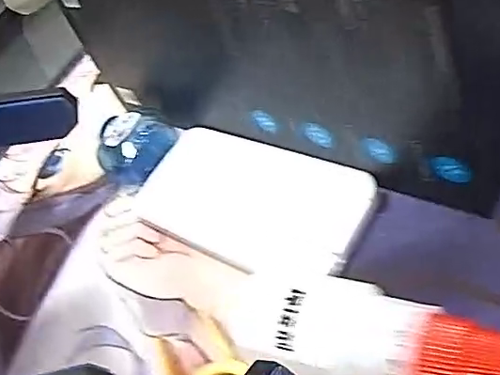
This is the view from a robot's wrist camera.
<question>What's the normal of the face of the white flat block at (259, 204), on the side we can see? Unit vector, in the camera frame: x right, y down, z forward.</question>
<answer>[-0.45, -0.58, -0.69]</answer>
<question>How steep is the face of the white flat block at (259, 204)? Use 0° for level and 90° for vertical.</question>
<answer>3 degrees</answer>
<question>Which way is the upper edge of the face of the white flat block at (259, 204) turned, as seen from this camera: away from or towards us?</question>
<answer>Away from us</answer>
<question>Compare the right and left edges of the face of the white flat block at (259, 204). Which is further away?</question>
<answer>The left edge</answer>
